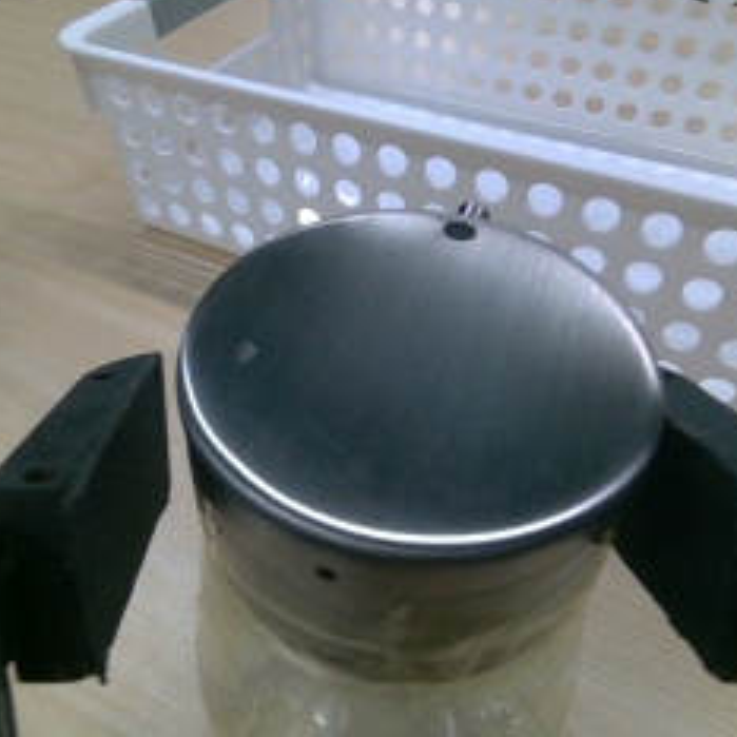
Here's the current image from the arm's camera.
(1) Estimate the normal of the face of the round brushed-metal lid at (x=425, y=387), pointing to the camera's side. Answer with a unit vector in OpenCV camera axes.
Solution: (0.04, -0.66, -0.75)
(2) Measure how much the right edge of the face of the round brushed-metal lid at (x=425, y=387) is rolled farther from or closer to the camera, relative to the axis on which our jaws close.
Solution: Closer by 1 degree.
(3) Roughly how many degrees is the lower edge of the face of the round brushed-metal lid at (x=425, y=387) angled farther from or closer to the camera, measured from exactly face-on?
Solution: Closer by 40 degrees.
